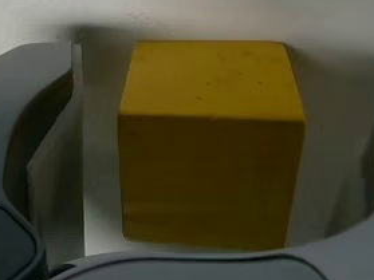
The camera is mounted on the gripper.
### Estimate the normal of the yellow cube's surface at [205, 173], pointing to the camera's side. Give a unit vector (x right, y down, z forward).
[0.01, 0.46, -0.89]

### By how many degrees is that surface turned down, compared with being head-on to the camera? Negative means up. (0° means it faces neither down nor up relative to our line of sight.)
31

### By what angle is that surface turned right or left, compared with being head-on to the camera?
Right by 2 deg

